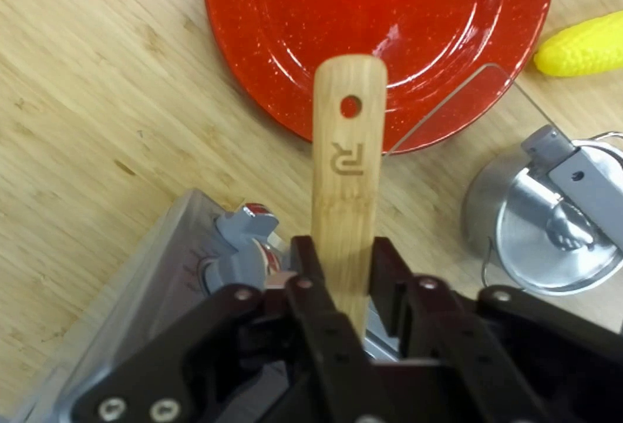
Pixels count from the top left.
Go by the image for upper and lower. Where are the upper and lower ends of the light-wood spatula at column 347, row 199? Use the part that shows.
column 354, row 54 and column 341, row 341
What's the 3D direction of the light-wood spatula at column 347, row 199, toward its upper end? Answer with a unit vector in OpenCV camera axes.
x=0.02, y=-0.96, z=-0.29
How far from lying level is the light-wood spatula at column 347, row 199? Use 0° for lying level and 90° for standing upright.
3 deg.
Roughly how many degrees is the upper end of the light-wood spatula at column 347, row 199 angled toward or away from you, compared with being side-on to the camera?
Toward by 17 deg.
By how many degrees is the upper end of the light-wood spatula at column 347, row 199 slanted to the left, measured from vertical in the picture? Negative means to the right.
-3
